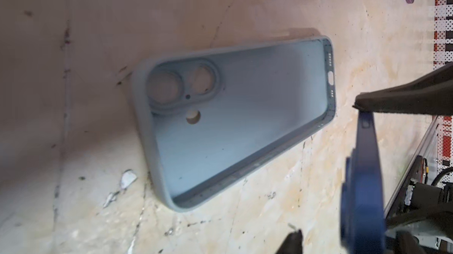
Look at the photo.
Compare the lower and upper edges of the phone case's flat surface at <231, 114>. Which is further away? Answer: Lower
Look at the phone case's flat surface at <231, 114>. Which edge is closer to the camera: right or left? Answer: Left
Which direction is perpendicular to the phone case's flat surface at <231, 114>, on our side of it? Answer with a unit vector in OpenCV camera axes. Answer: (0.58, 0.15, -0.80)
